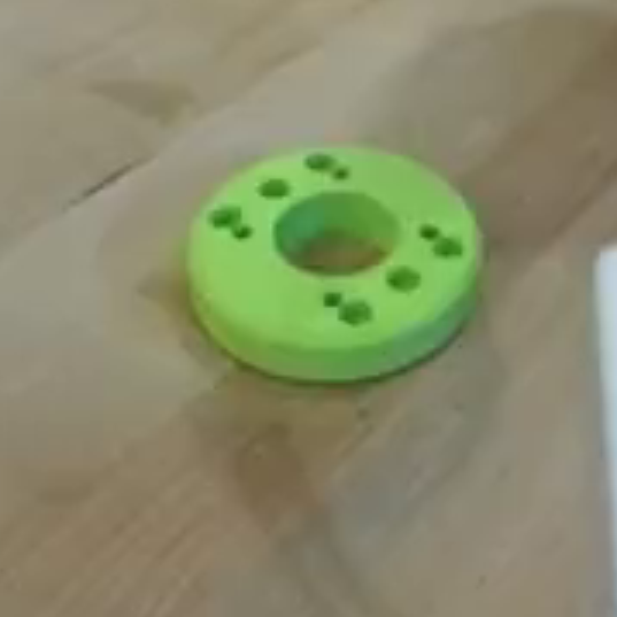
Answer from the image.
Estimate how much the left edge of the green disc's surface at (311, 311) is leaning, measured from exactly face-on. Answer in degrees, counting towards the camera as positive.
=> -3
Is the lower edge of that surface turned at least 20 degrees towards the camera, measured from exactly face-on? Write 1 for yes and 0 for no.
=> 1
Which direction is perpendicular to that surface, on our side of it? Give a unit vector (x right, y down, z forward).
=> x=-0.04, y=-0.69, z=-0.72
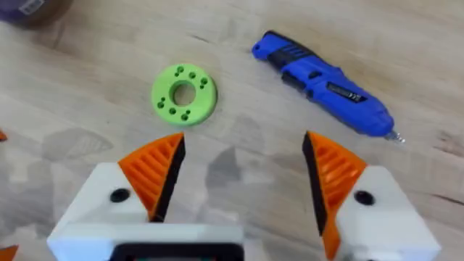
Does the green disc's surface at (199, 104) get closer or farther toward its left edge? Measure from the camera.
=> farther
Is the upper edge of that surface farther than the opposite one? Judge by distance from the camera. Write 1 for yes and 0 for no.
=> 1
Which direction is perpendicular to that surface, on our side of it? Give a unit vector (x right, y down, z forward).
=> x=-0.07, y=-0.12, z=-0.99
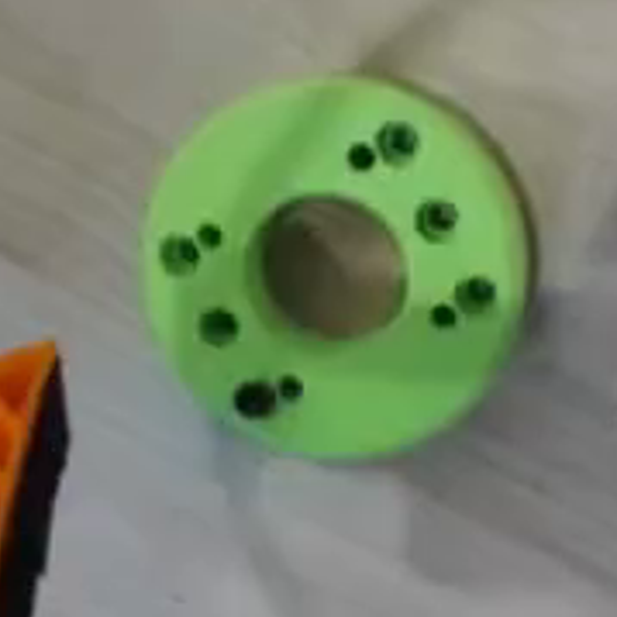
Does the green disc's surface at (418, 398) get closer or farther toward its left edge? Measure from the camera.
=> farther
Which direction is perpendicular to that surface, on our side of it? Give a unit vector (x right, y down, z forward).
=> x=-0.22, y=0.19, z=-0.96
